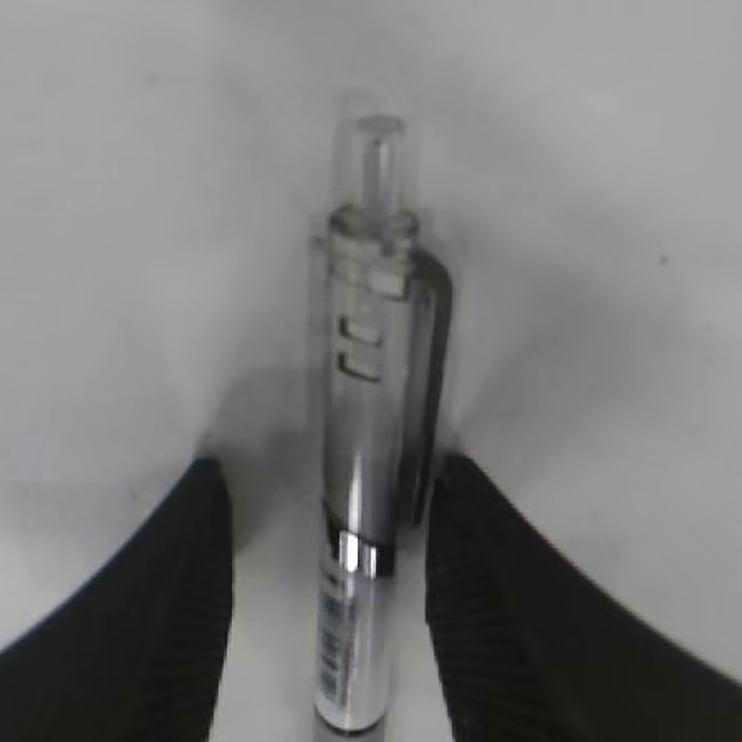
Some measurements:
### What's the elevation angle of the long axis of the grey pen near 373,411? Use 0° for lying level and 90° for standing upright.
3°.

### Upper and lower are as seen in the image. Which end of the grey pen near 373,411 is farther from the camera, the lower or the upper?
The lower end.

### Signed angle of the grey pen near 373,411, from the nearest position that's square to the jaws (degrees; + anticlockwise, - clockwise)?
-2

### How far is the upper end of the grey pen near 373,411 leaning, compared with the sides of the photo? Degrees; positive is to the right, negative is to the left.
4

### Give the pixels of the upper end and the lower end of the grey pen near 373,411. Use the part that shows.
395,117 and 349,736

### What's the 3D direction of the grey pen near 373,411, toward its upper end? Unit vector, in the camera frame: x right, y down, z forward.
[0.06, -0.88, -0.47]

